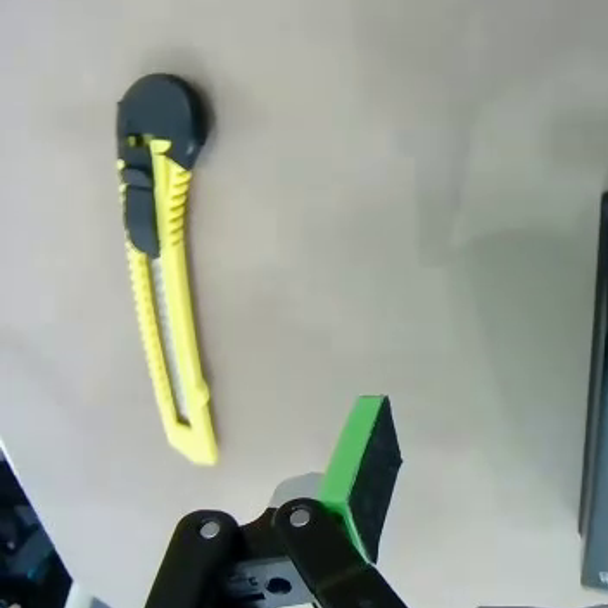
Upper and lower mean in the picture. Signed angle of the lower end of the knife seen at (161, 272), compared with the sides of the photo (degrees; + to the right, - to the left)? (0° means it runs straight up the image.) 7
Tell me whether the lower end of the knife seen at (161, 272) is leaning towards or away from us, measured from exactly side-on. away from us
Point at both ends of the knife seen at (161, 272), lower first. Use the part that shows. (196, 467) and (151, 75)
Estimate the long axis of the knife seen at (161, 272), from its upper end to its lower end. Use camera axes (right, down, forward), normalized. (0.01, 0.85, 0.53)
